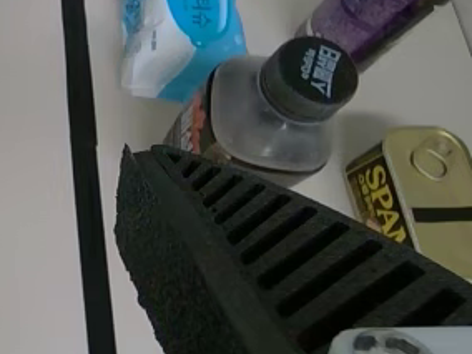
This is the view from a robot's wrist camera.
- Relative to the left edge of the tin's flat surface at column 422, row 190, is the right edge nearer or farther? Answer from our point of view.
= farther
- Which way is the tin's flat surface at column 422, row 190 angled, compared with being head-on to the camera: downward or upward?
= up
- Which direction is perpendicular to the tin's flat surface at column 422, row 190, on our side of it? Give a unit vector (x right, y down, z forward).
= x=0.40, y=-0.33, z=-0.85
